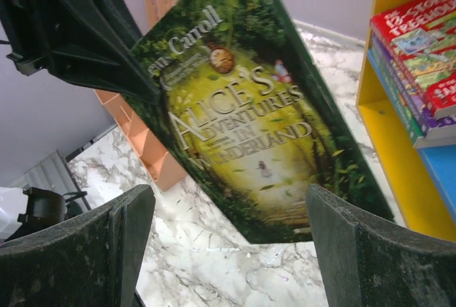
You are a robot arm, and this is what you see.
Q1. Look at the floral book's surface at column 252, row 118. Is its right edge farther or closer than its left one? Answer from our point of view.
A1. Closer

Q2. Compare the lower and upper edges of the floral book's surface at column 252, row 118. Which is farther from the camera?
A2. Lower

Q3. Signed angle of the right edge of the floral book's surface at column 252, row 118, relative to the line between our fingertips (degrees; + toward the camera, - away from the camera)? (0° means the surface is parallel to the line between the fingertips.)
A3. 23

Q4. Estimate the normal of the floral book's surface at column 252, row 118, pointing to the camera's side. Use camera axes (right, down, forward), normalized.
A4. x=-0.41, y=0.62, z=-0.67

